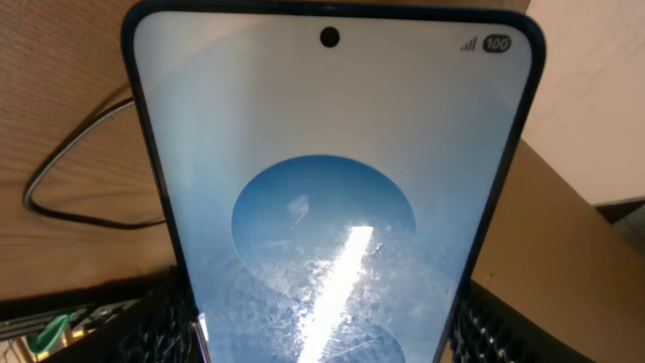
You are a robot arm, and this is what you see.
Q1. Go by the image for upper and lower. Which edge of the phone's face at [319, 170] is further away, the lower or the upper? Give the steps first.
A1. Normal (right, down, forward): [-0.05, 0.44, -0.90]
Result: The lower edge

